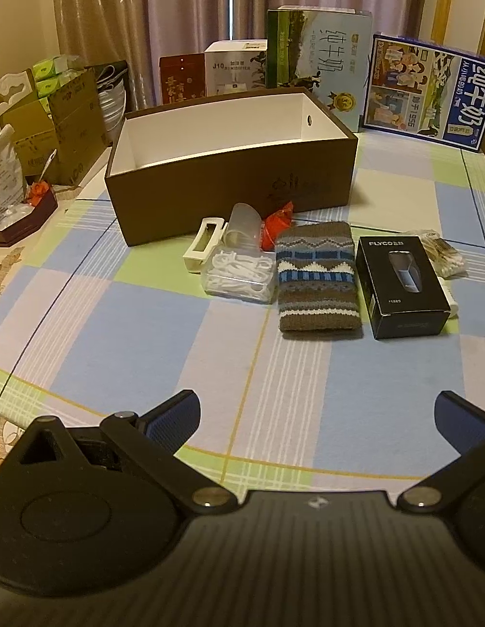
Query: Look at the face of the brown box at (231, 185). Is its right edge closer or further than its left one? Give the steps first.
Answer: Normal (right, down, forward): x=0.21, y=0.77, z=-0.60
Result: further
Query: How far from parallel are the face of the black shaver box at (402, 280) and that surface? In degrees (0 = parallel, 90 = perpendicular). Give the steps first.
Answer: Normal (right, down, forward): x=-0.12, y=-0.64, z=-0.76
Other normal: x=0.21, y=0.77, z=-0.60
Result: 87 degrees
